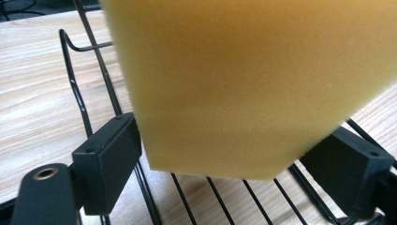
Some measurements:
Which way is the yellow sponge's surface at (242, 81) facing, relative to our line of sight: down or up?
Down
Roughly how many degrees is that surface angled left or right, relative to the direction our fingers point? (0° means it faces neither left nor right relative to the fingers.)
Left by 5°
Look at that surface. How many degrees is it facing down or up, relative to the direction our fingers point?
Down by 37°
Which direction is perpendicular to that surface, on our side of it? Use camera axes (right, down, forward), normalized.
x=-0.07, y=0.81, z=-0.58
